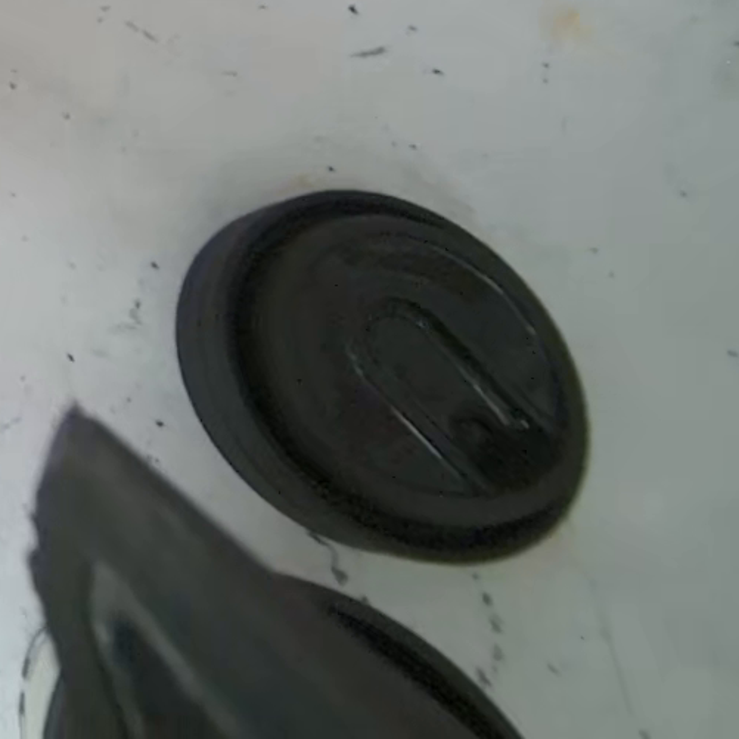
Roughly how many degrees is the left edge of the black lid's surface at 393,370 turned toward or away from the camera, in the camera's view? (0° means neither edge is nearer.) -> 26 degrees toward the camera
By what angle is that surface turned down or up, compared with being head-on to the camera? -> 9 degrees up
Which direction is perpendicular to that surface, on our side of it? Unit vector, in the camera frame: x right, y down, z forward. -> [0.43, -0.13, -0.89]
